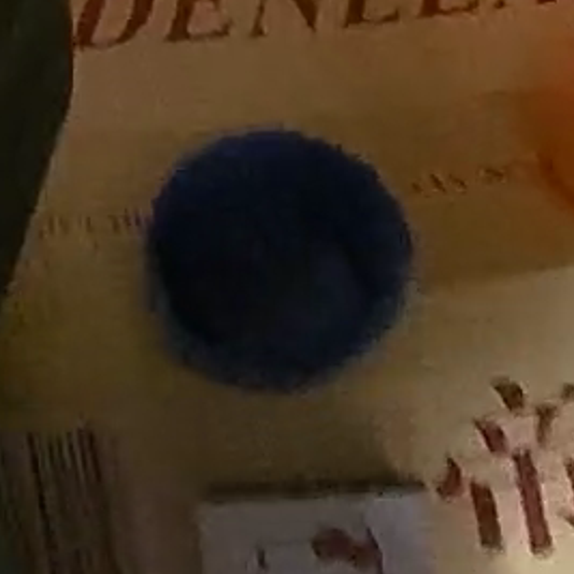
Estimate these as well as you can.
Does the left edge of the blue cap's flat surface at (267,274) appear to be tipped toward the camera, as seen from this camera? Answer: Yep
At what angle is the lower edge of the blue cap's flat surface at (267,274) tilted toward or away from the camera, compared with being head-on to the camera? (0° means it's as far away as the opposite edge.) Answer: 6° toward
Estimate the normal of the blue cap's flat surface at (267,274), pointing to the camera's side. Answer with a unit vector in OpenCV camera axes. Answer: x=0.20, y=-0.10, z=-0.98
